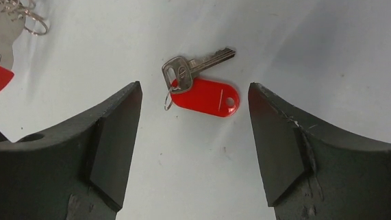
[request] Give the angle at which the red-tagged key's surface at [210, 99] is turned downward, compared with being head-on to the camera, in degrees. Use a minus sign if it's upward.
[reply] 14
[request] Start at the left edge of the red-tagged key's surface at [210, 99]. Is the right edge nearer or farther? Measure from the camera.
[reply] Nearer
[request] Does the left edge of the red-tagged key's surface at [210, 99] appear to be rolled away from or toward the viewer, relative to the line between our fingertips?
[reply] Away
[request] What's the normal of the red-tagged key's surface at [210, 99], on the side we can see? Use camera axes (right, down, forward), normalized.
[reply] [-0.31, 0.26, -0.92]
